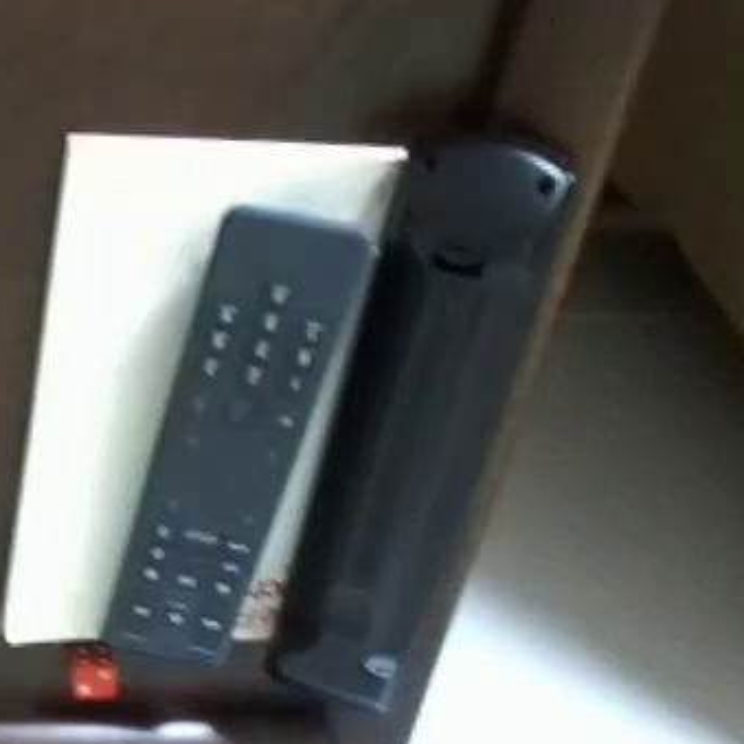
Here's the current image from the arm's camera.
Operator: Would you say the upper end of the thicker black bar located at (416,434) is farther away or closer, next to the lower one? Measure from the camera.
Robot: closer
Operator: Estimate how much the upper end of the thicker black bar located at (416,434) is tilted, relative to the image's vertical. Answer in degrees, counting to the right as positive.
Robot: 17
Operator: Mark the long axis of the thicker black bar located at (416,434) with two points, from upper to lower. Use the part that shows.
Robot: (507,140) and (331,708)
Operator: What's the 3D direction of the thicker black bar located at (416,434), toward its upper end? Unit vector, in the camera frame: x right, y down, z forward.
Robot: x=0.22, y=-0.87, z=-0.44
